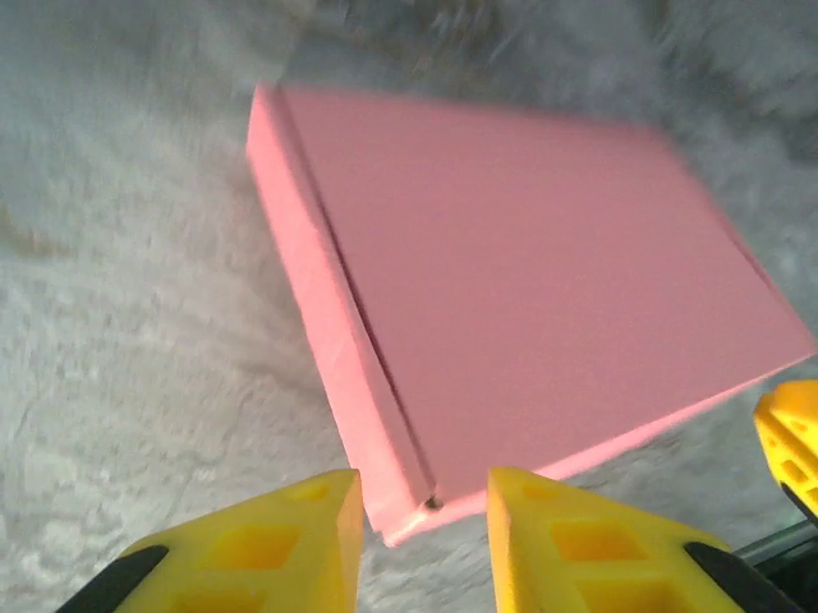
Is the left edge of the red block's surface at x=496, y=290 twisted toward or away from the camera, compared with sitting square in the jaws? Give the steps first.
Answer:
Normal (right, down, forward): x=0.39, y=-0.46, z=-0.80
Line between the fingertips: x=1.00, y=0.00, z=-0.03
Result: Toward
